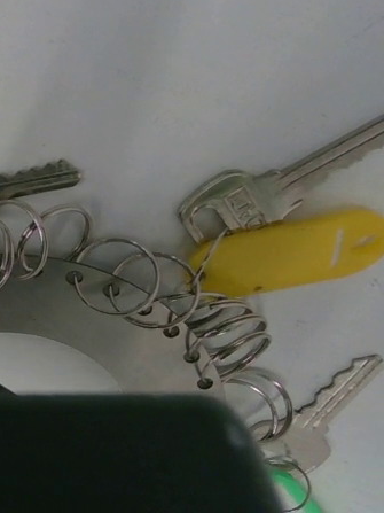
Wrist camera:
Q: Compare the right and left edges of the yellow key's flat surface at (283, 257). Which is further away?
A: the right edge
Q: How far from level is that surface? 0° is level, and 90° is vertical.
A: 1 deg
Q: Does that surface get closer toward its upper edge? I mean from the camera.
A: yes
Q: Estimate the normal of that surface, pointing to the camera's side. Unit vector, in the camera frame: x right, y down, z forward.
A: x=0.30, y=0.47, z=-0.83
